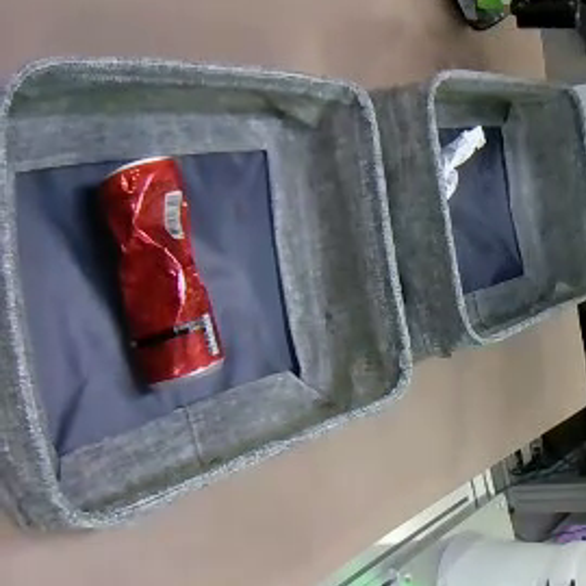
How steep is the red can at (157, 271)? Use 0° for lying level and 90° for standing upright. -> 2 degrees.
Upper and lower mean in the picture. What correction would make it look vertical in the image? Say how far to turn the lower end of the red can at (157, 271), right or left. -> Turn it 12 degrees left.
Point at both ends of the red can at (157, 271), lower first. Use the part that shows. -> (183, 380) and (137, 161)
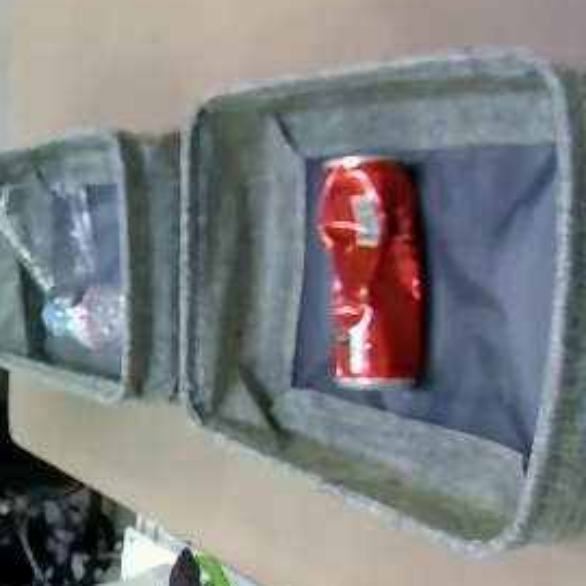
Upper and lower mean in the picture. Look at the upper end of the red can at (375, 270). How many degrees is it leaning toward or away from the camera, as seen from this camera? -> 7 degrees away from the camera.
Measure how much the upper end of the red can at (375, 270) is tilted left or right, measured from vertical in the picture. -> 7 degrees left.
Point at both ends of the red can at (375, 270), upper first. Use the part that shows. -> (358, 155) and (385, 386)
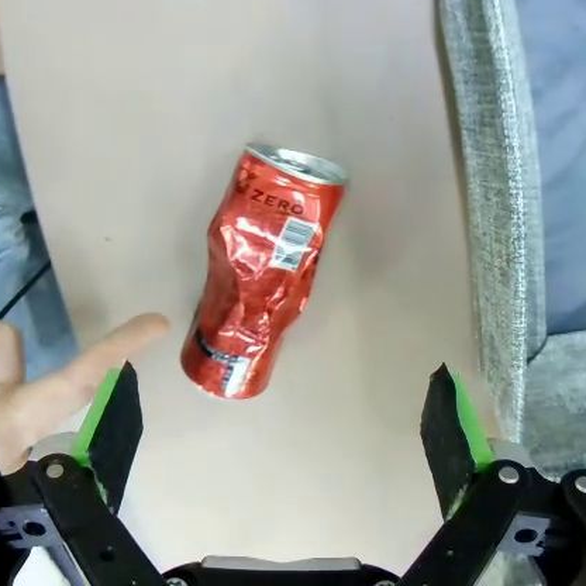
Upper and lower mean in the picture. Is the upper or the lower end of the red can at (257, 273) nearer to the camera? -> The upper end.
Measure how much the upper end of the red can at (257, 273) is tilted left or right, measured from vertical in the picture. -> 15 degrees right.
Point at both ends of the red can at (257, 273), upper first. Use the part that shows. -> (291, 148) and (223, 397)
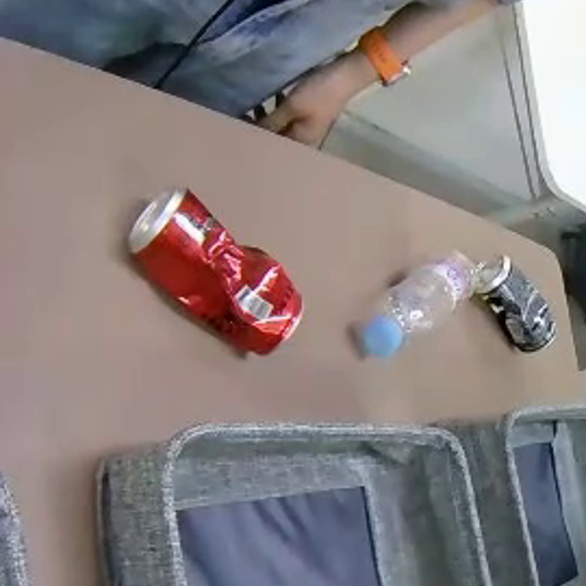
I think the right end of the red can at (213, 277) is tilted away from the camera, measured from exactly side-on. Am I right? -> Yes.
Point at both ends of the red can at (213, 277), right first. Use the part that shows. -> (290, 336) and (138, 217)
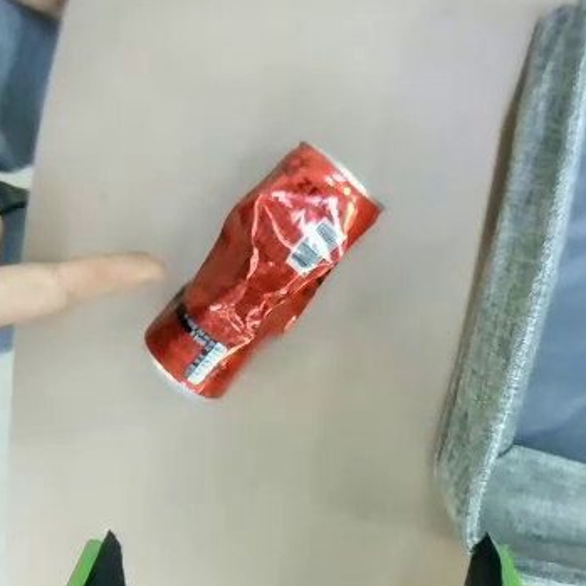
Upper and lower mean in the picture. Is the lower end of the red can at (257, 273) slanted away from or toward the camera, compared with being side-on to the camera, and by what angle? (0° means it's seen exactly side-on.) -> 7 degrees away from the camera.
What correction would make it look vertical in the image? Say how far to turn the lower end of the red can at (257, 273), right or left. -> Turn it 38 degrees right.
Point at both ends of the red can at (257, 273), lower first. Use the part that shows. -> (174, 380) and (342, 167)
